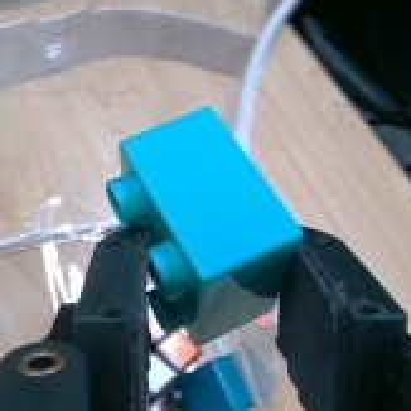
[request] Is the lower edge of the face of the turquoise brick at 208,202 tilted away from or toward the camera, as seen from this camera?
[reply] Toward
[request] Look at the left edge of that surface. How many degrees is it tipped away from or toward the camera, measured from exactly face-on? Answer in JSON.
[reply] {"direction": "toward", "degrees": 4}
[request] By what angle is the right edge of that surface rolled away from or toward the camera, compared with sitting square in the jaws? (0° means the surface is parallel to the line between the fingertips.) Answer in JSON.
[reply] {"direction": "toward", "degrees": 1}
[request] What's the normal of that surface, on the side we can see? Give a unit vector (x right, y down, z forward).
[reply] (0.05, -0.55, -0.84)
